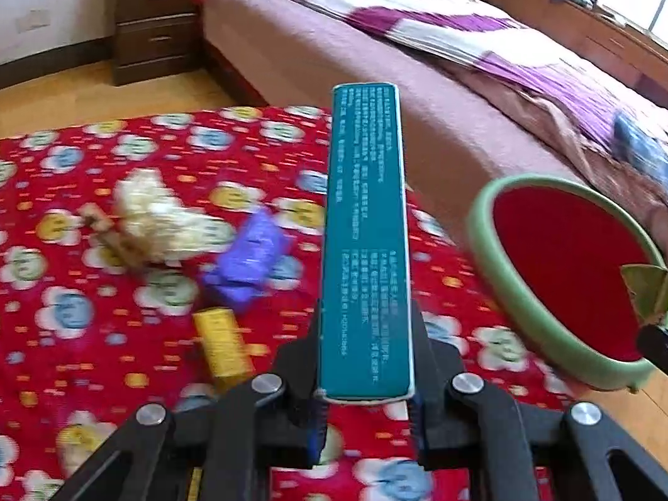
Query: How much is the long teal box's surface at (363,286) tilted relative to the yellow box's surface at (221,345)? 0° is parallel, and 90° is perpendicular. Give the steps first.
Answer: Normal (right, down, forward): x=-0.13, y=-0.36, z=-0.92
Other normal: x=0.19, y=-0.68, z=-0.70
Result: 29 degrees
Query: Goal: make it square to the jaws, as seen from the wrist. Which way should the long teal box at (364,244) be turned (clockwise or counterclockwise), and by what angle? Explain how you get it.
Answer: Ends: upper (365,82); lower (365,405)
Axis, lower to upper (right, down, forward): x=0.03, y=-0.93, z=0.37
Fingers: x=0.08, y=-0.36, z=0.93
Result: turn it clockwise by 1 degree
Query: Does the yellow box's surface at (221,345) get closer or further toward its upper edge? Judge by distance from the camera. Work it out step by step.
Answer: Normal (right, down, forward): x=0.19, y=-0.68, z=-0.70
Result: further
